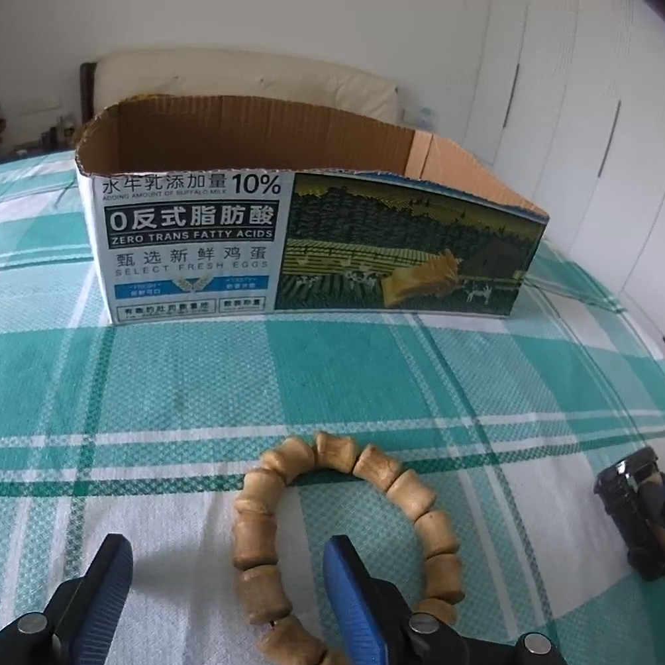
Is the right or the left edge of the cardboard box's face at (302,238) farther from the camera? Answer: the right edge
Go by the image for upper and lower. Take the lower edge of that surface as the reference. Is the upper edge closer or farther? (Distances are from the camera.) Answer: closer
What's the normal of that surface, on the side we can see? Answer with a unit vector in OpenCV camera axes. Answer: (0.34, 0.63, -0.70)
